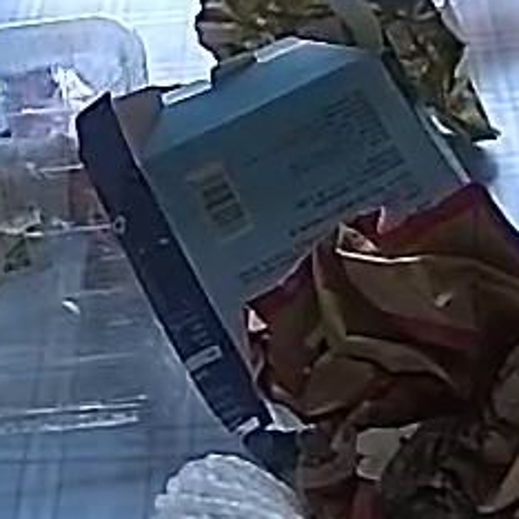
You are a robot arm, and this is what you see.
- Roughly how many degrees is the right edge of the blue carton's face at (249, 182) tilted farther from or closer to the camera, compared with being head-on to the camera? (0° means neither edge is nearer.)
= 2° farther
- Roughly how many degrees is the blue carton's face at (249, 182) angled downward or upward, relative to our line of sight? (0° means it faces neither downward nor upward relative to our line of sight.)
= 18° up
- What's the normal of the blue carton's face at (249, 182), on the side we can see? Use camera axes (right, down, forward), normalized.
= (0.04, -0.26, -0.97)
